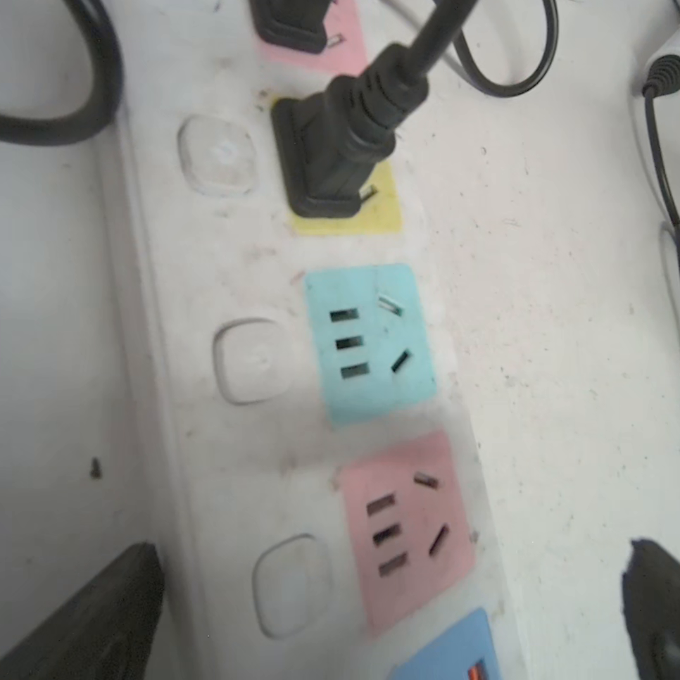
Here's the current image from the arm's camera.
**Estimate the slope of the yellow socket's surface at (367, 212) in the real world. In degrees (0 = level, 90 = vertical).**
2°.

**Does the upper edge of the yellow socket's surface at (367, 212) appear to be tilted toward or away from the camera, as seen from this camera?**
Away from the camera.

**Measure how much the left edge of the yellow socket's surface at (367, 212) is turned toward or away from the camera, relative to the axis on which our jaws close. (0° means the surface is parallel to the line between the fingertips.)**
34° toward the camera.

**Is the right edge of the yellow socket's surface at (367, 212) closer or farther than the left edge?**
Farther.

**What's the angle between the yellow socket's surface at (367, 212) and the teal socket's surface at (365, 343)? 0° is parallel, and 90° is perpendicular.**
2°.

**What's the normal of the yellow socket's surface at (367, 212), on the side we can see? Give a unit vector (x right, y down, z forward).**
(0.51, -0.11, -0.85)

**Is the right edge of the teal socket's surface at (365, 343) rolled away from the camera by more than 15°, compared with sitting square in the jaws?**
Yes.

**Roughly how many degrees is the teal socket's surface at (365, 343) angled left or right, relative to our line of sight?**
33° right.

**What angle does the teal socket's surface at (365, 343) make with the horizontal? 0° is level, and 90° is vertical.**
1°.

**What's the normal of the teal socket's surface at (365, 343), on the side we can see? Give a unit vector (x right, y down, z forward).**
(0.50, -0.14, -0.85)

